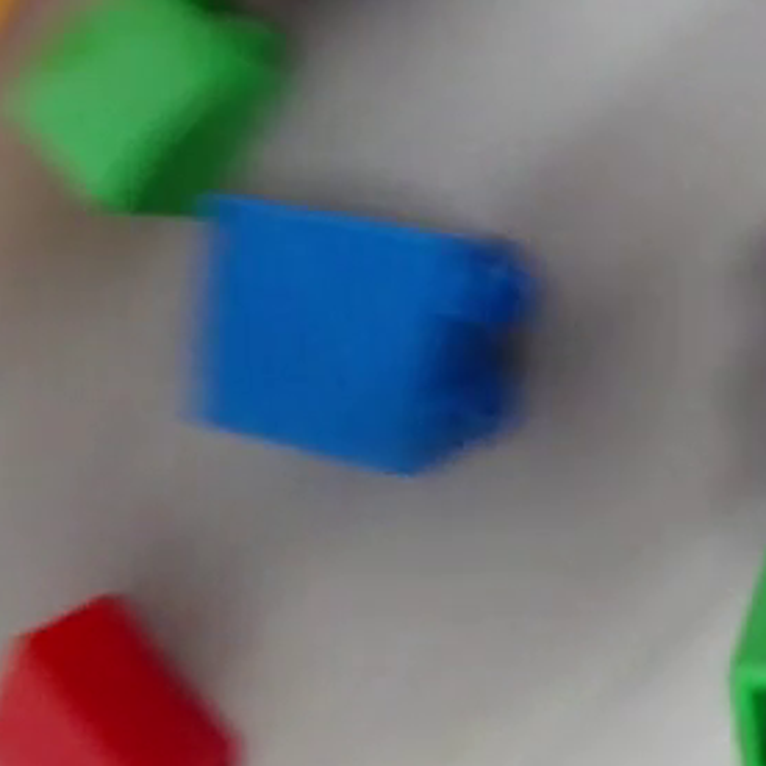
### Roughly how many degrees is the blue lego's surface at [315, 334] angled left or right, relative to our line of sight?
26° left

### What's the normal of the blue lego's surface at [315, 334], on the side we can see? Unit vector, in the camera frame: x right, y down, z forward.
x=-0.39, y=0.06, z=-0.92

